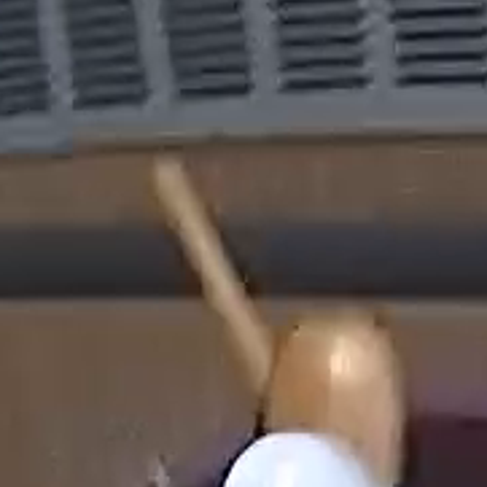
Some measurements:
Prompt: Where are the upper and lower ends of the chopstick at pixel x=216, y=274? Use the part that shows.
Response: x=158, y=156 and x=275, y=393

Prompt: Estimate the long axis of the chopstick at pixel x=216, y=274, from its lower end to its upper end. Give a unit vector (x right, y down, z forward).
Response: x=-0.41, y=-0.81, z=0.42

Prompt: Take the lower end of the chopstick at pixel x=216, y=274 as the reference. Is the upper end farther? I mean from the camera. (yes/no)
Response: Yes

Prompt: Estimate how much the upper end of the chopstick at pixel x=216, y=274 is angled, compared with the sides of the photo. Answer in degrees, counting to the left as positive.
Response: 26

